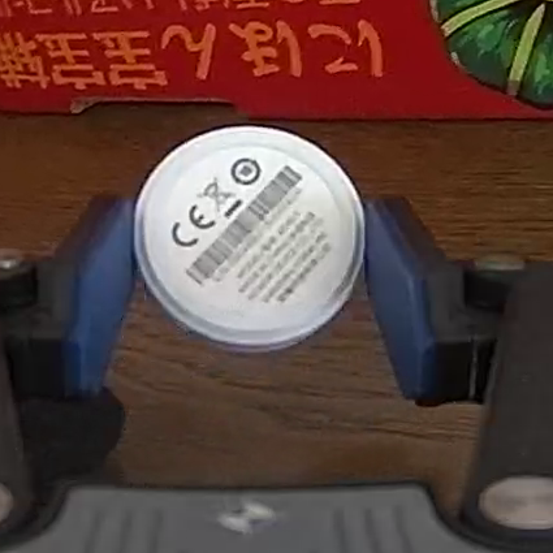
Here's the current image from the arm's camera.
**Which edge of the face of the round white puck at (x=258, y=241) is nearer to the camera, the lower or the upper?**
Lower.

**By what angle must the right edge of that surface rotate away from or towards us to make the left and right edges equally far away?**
Turn it away from us by 5°.

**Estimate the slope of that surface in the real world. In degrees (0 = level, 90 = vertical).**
25°.

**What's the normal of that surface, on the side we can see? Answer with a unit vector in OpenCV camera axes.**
x=-0.07, y=-0.41, z=-0.91

